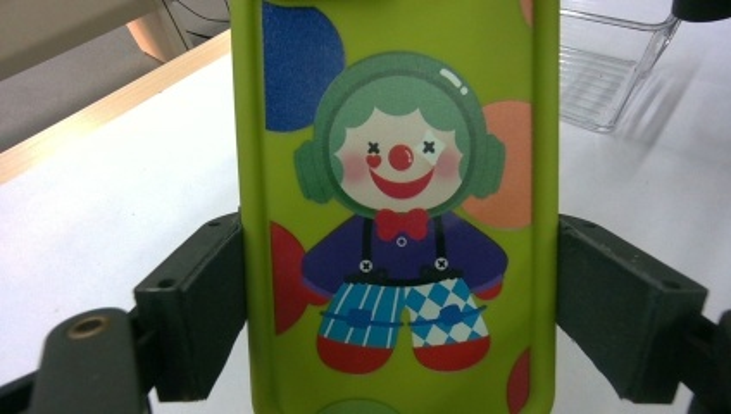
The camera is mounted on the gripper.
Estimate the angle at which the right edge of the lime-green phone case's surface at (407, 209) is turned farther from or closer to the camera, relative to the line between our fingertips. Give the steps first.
Normal (right, down, forward): (0.02, 0.13, -0.99)
Line between the fingertips: (1.00, 0.00, 0.00)
Result: 1° farther
